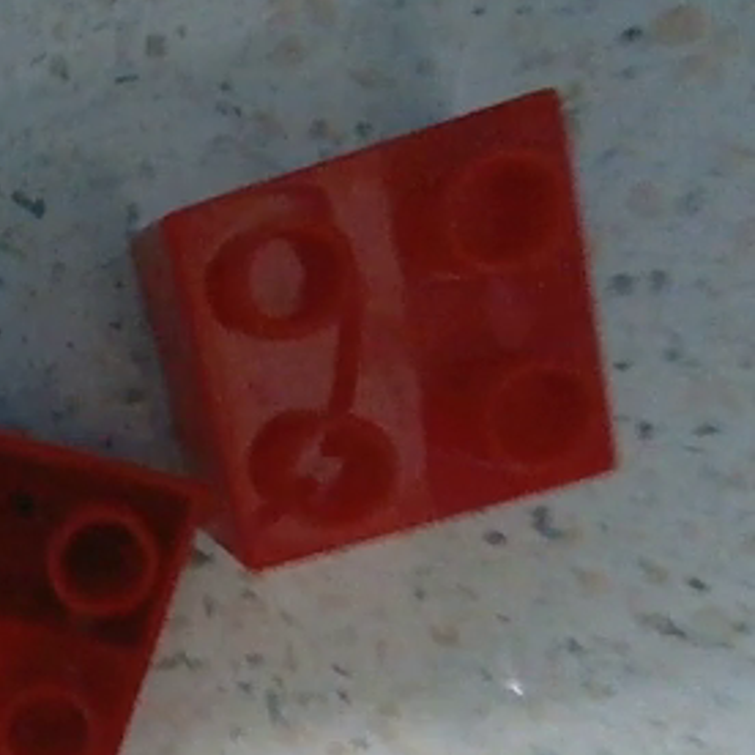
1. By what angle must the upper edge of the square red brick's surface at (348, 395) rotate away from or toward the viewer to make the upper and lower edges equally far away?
turn it away from the viewer by 4 degrees
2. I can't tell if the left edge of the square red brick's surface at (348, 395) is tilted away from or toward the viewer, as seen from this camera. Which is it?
toward the viewer
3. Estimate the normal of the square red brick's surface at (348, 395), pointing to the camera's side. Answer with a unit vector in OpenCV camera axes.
x=0.25, y=0.06, z=-0.97
